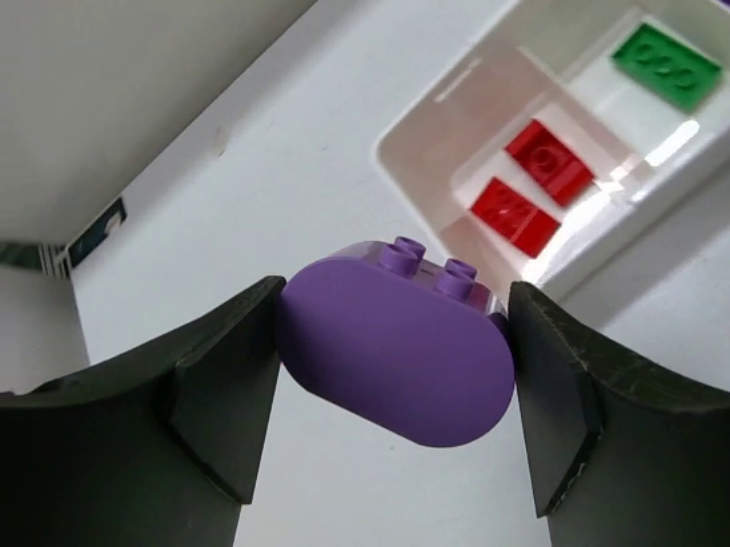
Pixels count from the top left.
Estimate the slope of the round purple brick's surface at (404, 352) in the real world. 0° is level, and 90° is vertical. 24 degrees
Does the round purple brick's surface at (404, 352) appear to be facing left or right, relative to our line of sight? left
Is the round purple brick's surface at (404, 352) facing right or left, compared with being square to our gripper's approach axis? left
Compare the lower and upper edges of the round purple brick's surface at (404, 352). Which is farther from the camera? the lower edge
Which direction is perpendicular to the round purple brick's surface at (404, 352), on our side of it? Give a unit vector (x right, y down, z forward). (-0.27, 0.18, -0.94)
